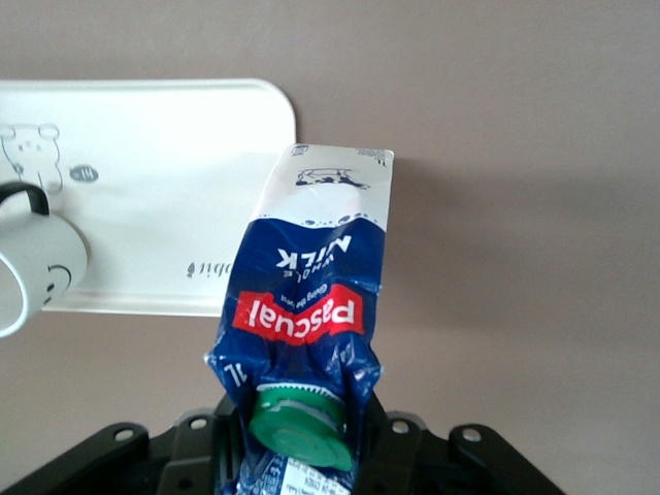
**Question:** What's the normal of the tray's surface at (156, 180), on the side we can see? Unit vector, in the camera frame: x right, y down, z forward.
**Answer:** (-0.08, 0.36, -0.93)

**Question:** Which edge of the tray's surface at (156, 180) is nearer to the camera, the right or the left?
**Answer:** Right

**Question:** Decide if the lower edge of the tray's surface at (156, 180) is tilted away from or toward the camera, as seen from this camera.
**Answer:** Away

